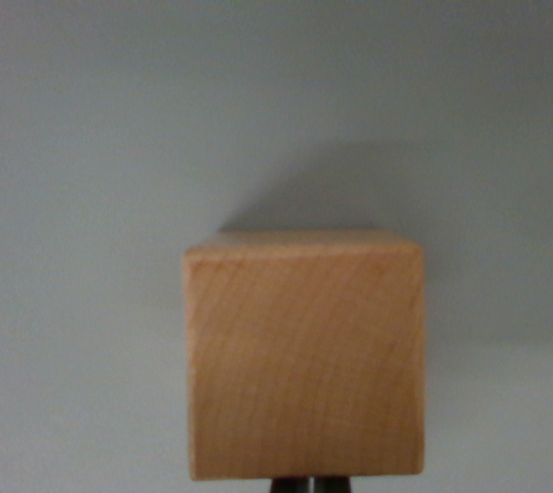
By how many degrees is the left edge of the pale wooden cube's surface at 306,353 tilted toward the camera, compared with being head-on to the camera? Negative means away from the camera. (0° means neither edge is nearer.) 0
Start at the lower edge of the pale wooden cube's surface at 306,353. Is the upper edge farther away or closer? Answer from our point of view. closer
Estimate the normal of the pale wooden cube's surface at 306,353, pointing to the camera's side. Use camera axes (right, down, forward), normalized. [-0.04, 0.12, -0.99]
